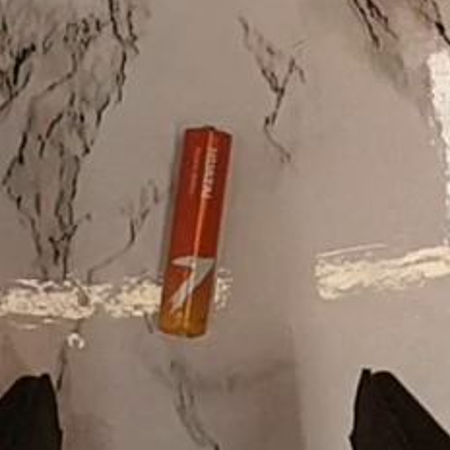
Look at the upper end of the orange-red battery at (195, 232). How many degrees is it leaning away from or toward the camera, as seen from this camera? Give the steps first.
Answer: Ends: upper (207, 128); lower (182, 336)
Axis, lower to upper (right, down, forward): x=0.11, y=-0.99, z=0.03
Result: away by 1°
